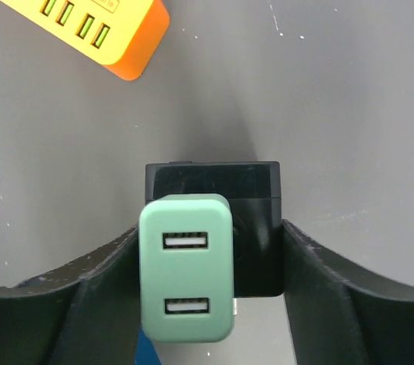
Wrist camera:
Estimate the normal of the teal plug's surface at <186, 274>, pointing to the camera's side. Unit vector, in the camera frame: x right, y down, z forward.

x=-0.01, y=-0.04, z=-1.00

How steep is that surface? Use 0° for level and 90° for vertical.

11°

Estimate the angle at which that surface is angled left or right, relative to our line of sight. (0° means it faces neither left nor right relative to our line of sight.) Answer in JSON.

{"direction": "left", "degrees": 4}

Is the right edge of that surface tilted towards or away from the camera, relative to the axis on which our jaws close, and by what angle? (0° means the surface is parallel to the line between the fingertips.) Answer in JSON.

{"direction": "away", "degrees": 2}

